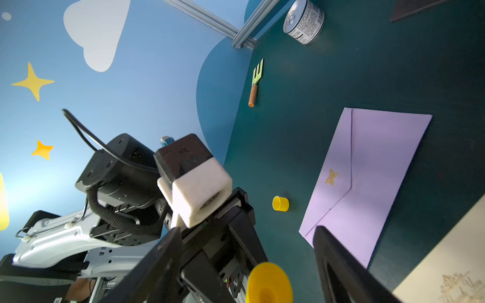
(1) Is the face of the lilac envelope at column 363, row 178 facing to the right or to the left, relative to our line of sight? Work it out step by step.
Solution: Normal (right, down, forward): [-0.88, -0.24, -0.42]
Result: to the left
